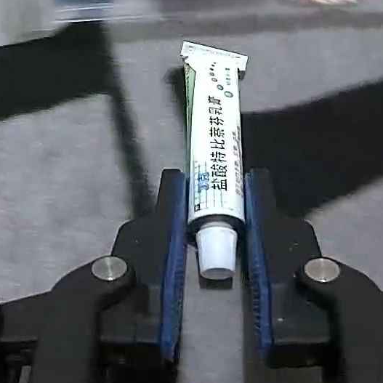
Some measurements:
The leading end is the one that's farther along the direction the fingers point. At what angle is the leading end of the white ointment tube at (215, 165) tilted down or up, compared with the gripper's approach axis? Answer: 32 degrees up
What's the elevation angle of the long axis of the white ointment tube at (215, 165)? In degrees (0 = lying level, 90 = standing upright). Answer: 4 degrees
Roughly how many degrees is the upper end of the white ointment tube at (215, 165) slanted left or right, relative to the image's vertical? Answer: 1 degree left
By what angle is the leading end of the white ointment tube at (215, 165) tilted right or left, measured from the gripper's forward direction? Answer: 1 degree left
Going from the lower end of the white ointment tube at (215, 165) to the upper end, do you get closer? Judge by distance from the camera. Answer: Nope
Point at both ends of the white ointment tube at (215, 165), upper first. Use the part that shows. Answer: (214, 41) and (217, 288)
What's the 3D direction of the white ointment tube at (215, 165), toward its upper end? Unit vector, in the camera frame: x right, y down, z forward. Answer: (0.02, -0.89, 0.46)
